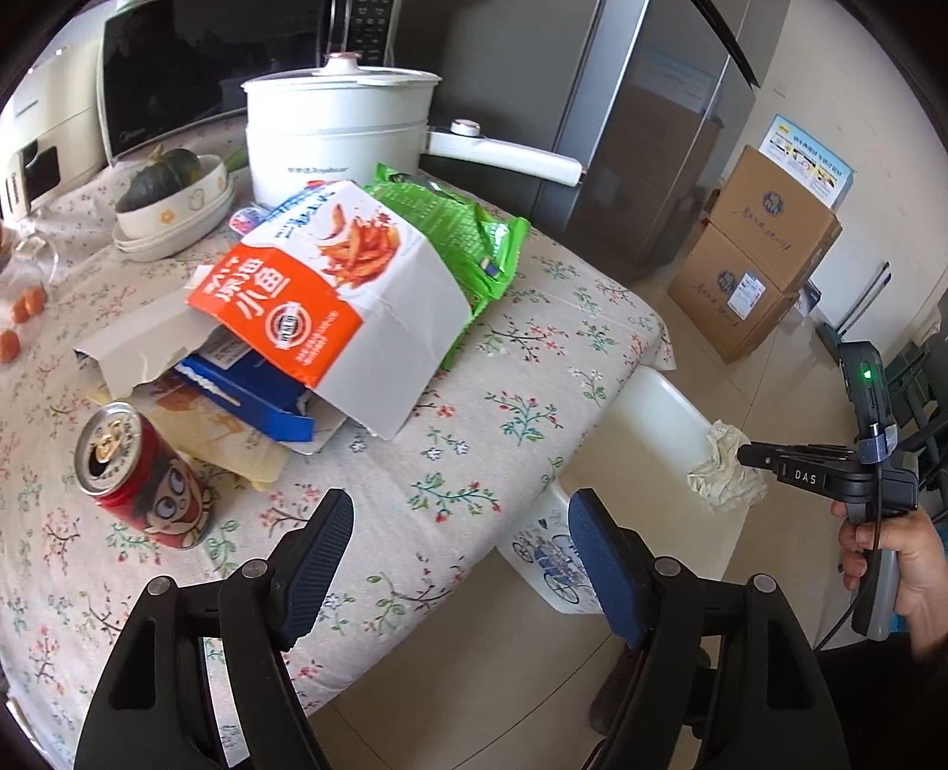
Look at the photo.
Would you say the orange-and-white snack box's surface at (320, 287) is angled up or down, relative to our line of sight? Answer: Up
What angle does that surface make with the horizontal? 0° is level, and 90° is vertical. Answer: 31 degrees
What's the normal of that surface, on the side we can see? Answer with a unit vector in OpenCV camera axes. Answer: x=0.47, y=-0.14, z=-0.87
